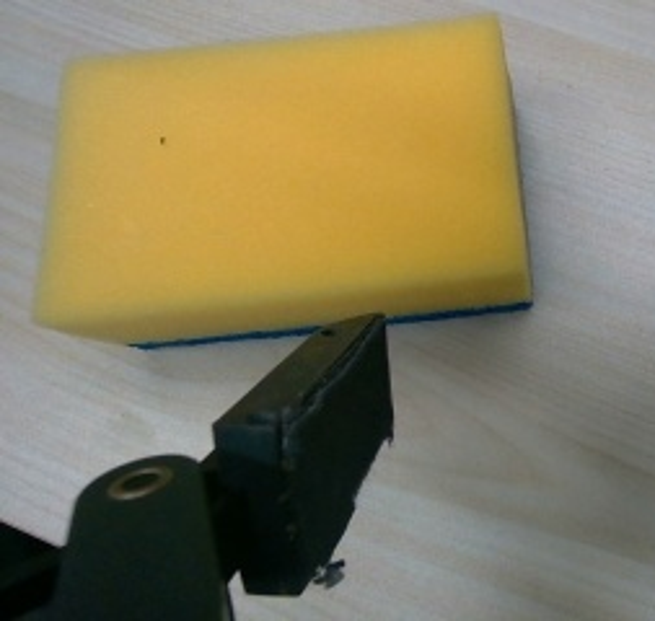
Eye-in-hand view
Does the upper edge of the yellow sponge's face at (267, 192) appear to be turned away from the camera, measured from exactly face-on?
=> yes
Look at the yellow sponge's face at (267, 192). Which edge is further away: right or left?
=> the left edge
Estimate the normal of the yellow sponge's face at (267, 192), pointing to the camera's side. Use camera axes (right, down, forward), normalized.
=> (-0.36, -0.22, -0.91)
